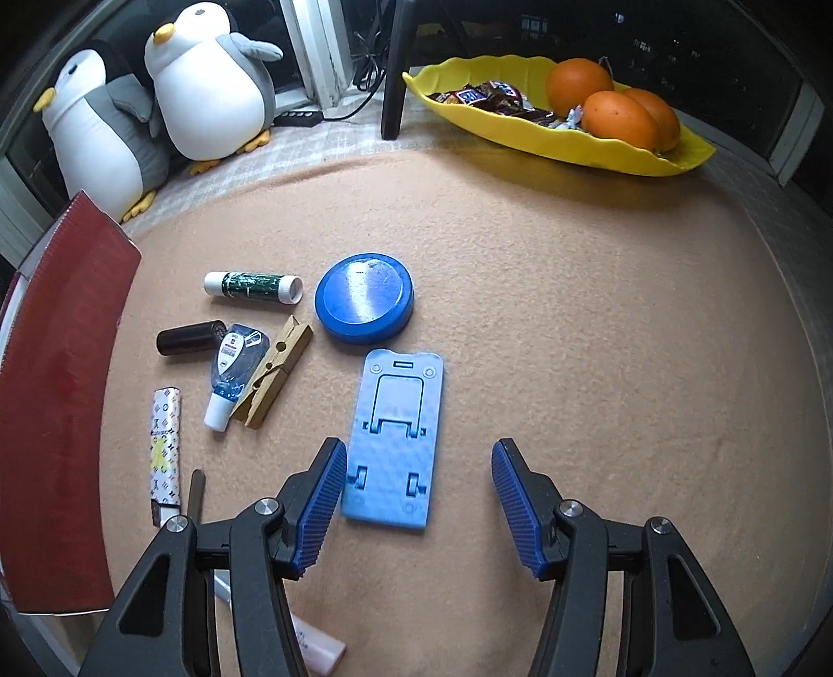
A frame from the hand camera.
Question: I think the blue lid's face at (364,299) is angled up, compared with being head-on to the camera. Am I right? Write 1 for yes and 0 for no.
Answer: 1

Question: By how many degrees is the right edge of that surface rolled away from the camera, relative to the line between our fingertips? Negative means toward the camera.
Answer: -3

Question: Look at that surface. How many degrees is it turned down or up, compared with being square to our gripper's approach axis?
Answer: Up by 34 degrees

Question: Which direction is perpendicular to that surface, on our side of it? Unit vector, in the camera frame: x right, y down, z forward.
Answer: [-0.06, -0.39, -0.92]

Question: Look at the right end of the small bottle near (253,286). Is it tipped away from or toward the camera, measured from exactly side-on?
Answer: Toward

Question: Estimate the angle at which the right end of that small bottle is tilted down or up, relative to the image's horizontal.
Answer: Down by 5 degrees

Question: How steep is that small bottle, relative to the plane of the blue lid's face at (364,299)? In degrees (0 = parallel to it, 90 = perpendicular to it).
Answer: 1 degree

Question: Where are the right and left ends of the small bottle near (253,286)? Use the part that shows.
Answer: (303,291) and (203,282)

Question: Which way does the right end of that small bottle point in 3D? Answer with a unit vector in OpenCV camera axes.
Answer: [0.97, 0.16, -0.16]

